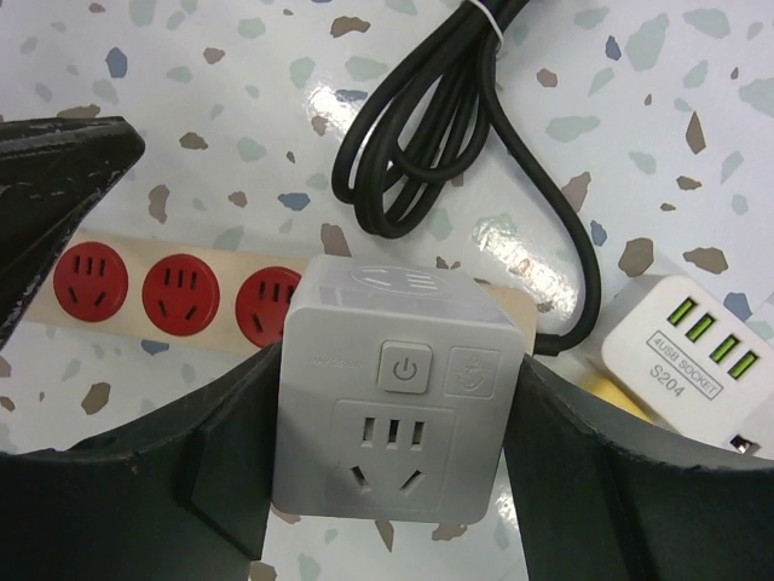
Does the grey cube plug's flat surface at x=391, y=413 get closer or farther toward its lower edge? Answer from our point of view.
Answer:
farther
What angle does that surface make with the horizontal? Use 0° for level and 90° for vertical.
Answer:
12 degrees
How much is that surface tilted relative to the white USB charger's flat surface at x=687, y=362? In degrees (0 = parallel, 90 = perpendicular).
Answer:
12 degrees
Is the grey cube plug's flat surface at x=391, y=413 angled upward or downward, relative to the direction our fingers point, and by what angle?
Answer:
43 degrees up
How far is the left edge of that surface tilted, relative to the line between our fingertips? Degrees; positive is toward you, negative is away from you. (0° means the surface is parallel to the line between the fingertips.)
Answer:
4
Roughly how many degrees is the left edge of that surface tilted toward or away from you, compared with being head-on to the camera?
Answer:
3 degrees toward
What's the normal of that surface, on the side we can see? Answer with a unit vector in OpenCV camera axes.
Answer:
(0.04, 0.11, -0.99)
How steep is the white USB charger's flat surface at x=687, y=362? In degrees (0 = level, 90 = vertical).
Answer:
0 degrees
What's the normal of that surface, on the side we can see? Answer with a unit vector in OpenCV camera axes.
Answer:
(-0.13, 0.00, -0.99)
